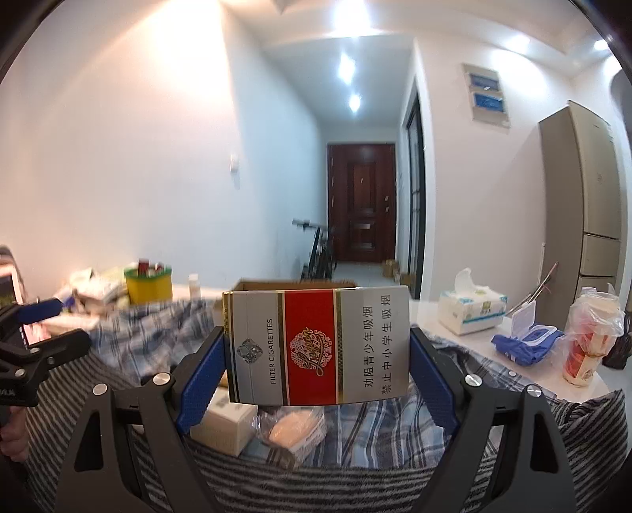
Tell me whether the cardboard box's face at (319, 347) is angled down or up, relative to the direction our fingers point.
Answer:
up
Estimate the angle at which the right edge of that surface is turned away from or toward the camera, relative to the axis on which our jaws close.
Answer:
0°
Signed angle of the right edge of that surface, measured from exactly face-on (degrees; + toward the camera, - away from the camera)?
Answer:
-1
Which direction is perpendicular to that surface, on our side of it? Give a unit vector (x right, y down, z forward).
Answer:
(0.00, -0.20, -0.98)
